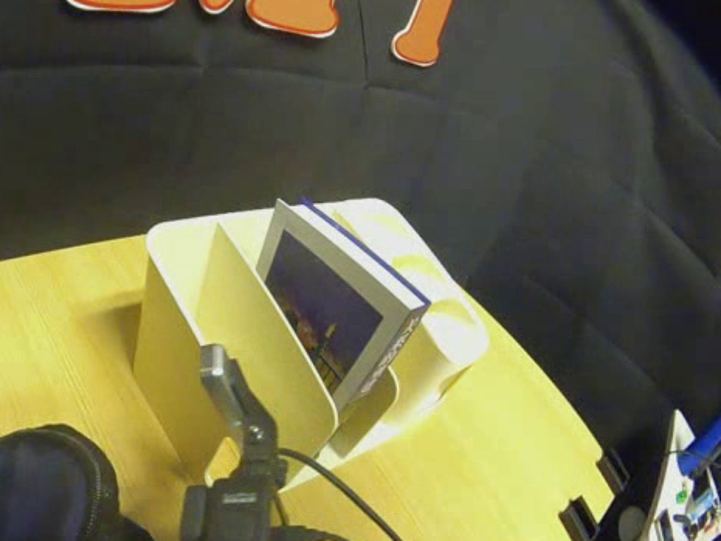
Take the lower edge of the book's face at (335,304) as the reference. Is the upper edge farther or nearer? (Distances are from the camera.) nearer
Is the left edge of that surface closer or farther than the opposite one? farther
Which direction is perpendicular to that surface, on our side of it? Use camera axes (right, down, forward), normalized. (-0.67, 0.18, -0.72)
